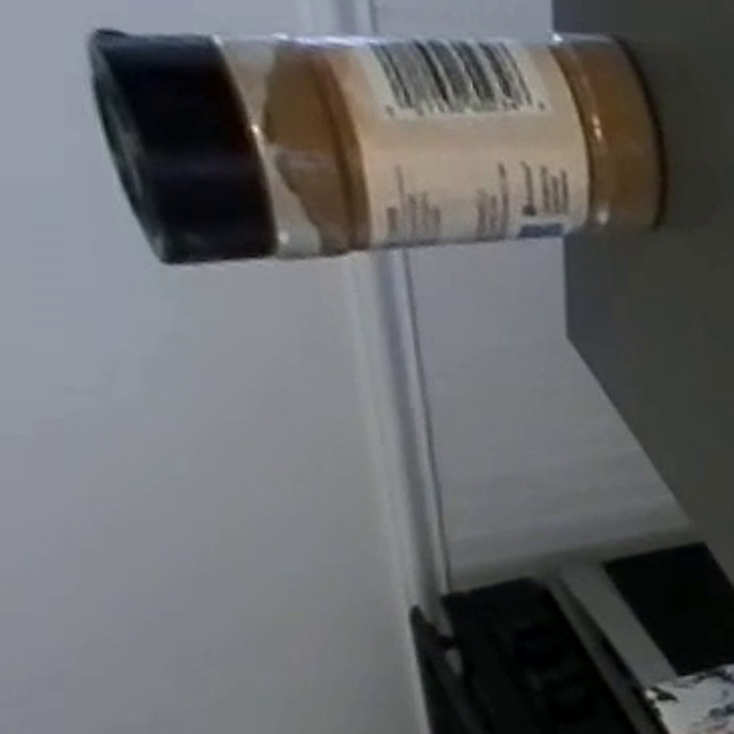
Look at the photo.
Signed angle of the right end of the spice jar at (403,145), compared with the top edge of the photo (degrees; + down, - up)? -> -4
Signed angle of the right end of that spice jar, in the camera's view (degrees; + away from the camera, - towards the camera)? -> 10
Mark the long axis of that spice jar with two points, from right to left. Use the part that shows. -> (653,127) and (115,165)
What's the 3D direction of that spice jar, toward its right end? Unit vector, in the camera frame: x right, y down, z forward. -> (0.97, -0.23, 0.13)
